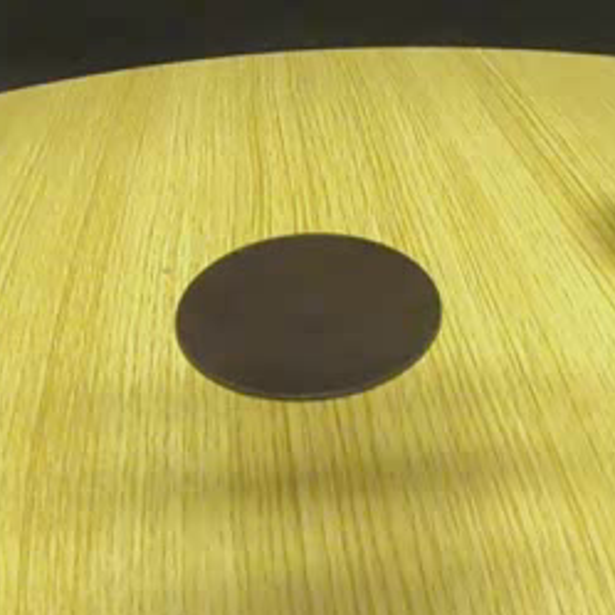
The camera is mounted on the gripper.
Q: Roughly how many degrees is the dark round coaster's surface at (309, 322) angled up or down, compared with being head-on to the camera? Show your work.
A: Normal (right, down, forward): (-0.02, -0.74, -0.67)
Result: up by 46°
